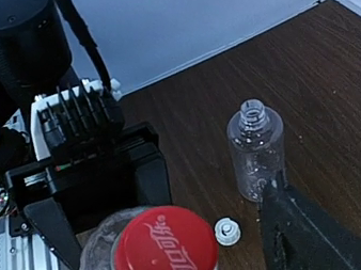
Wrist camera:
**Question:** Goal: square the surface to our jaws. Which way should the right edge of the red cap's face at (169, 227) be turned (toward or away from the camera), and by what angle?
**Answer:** Turn it 3 deg toward the camera

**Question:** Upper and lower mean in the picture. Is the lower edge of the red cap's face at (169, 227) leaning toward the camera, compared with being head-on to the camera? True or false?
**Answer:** True

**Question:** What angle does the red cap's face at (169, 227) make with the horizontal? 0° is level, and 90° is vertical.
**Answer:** 24 deg

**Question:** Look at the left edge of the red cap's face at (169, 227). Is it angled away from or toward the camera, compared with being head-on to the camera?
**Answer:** Toward the camera

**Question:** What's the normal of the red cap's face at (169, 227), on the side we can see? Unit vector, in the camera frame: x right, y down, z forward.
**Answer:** [0.15, -0.49, -0.86]

